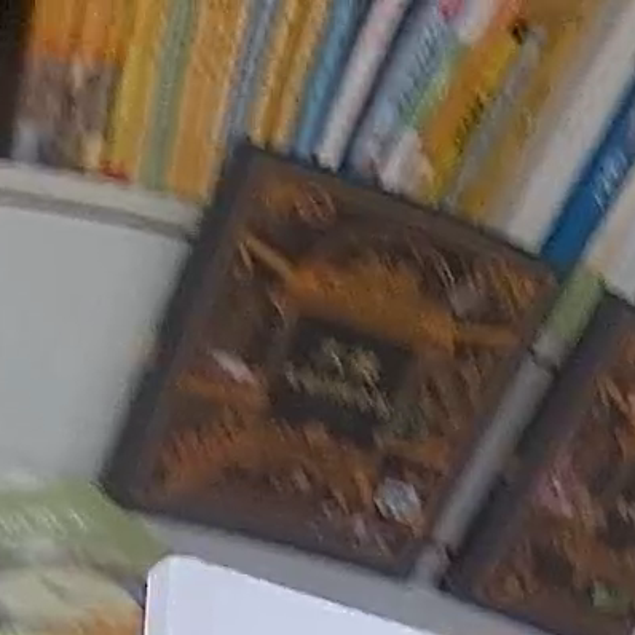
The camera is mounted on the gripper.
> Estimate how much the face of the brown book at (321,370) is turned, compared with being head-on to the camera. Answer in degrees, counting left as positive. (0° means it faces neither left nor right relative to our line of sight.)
-12
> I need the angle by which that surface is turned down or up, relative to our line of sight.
15 deg down
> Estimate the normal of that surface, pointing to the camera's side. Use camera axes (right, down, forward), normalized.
x=0.19, y=0.20, z=-0.96
